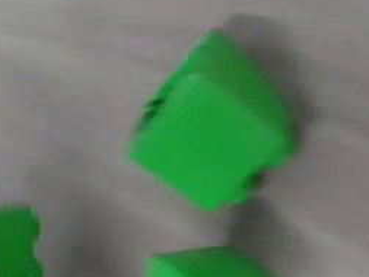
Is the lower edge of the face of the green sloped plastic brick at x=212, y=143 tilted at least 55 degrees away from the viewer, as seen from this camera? no
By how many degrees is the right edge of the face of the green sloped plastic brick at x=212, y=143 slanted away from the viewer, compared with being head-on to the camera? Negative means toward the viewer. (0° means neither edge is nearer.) -5
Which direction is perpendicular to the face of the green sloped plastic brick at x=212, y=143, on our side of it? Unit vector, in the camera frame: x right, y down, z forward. (-0.11, 0.52, -0.85)
